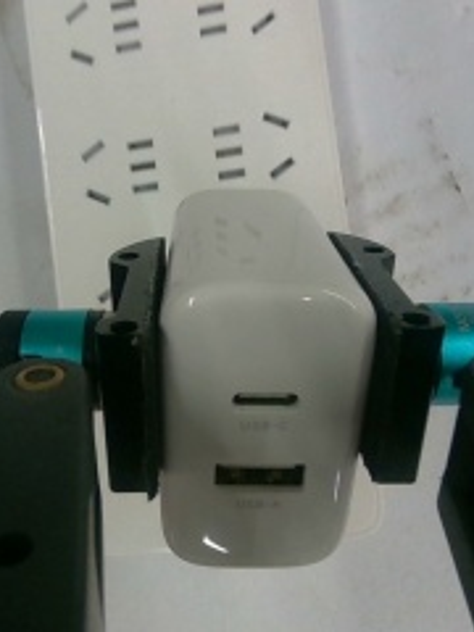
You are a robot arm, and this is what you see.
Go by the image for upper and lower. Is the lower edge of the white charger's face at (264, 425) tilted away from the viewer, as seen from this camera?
Yes.
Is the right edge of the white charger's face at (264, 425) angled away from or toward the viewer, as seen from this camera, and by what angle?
5 degrees away from the viewer.
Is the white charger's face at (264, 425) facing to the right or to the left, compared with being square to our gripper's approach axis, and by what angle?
2 degrees to the left.
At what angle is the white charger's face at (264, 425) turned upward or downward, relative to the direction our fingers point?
2 degrees downward.
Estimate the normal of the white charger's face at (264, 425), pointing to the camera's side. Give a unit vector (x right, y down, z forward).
x=0.03, y=0.34, z=-0.94
